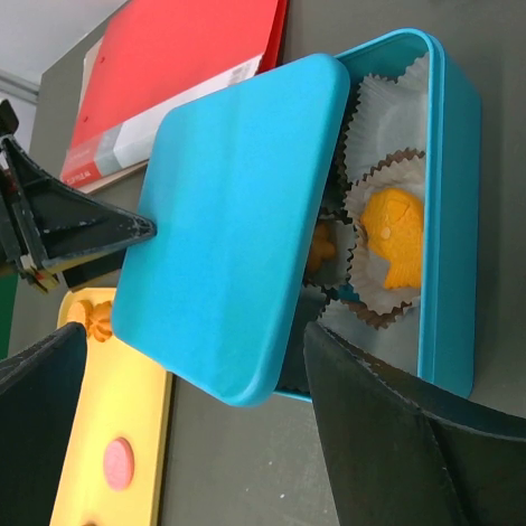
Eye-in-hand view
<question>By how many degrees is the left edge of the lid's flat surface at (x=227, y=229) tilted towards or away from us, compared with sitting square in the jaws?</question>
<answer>53 degrees away</answer>
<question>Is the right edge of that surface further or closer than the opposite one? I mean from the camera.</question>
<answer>closer</answer>
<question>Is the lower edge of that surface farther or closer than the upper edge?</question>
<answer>closer</answer>
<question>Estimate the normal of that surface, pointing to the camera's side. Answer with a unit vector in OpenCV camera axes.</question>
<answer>(-0.70, -0.23, -0.67)</answer>
